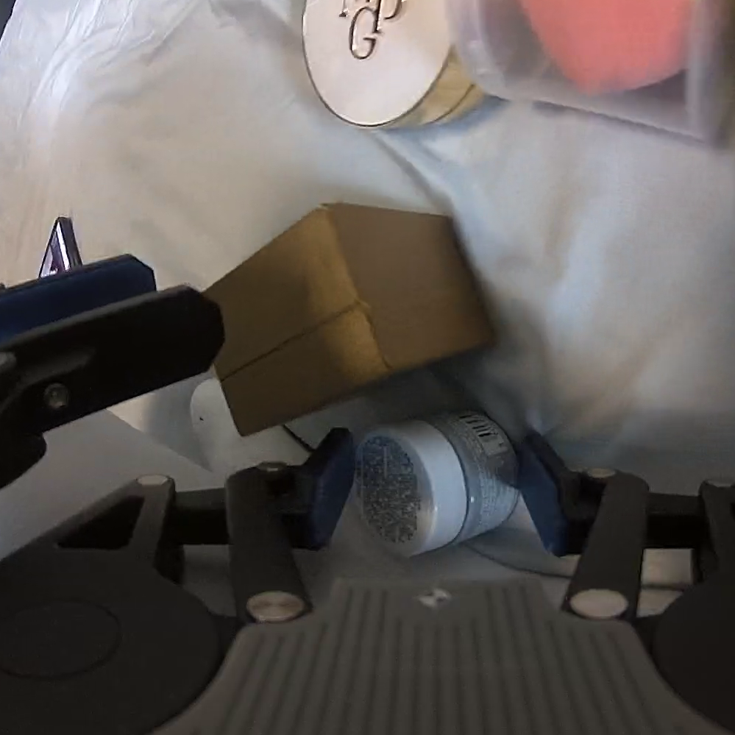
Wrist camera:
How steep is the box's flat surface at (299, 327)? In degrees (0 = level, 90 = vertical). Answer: 7°
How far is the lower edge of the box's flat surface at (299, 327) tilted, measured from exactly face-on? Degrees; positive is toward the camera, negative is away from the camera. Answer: -8
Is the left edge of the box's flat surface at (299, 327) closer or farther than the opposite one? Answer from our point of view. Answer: farther
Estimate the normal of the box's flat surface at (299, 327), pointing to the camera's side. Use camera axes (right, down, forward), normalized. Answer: (-0.60, 0.16, -0.78)
